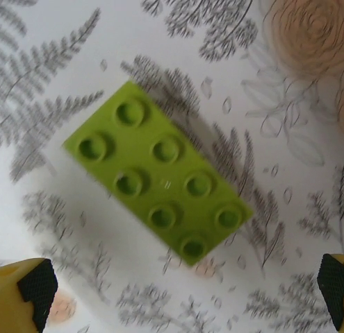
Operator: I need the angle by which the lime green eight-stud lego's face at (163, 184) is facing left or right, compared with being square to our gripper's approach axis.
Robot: 6 deg right
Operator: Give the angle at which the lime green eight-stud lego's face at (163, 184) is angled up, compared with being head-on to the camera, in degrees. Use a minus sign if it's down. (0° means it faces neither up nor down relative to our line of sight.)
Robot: -16
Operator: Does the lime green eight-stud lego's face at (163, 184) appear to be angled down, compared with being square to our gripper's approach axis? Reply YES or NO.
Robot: NO
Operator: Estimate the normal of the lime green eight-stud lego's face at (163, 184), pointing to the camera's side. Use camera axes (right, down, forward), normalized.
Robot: x=0.06, y=0.21, z=-0.98
